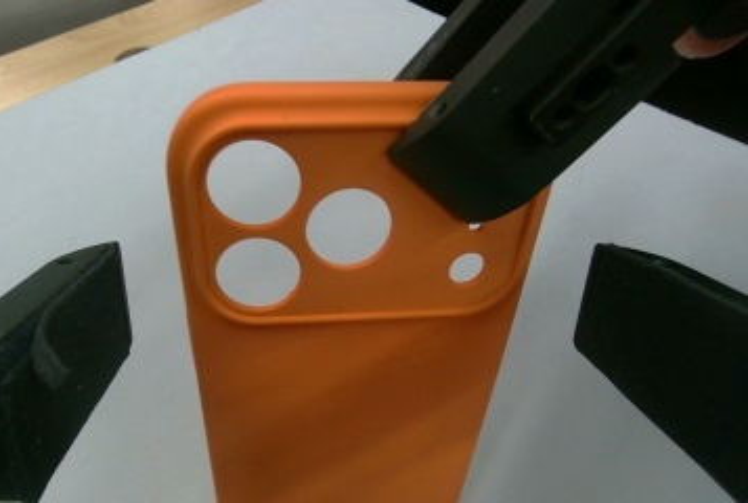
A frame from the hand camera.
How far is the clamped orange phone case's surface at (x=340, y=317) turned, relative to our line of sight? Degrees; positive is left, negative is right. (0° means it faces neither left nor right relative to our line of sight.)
-10

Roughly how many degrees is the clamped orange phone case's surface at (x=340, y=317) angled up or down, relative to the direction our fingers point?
down by 12 degrees

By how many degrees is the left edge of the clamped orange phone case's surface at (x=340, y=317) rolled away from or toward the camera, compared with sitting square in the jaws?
toward by 4 degrees

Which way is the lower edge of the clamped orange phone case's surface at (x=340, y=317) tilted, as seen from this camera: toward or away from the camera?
away

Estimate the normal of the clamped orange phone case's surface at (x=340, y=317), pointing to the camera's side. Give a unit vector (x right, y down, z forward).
[0.20, 0.49, -0.85]

